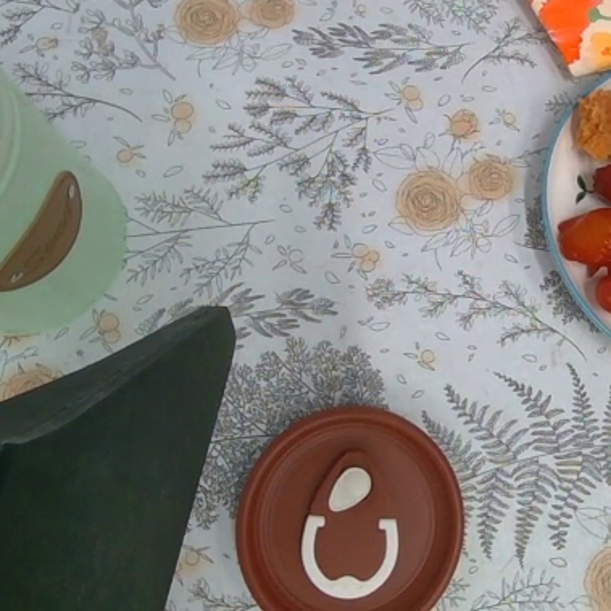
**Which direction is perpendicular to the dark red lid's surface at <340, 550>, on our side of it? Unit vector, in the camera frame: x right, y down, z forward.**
(-0.01, -0.22, -0.98)

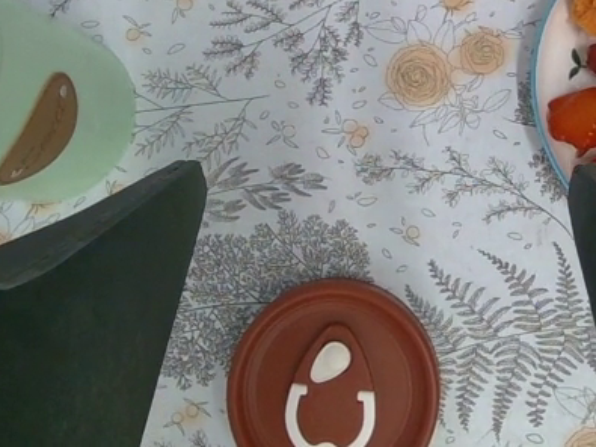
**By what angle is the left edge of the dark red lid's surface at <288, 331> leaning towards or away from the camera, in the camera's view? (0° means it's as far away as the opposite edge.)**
9 deg away from the camera

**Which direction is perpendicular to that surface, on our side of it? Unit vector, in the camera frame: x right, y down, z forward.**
(-0.14, -0.01, -0.99)

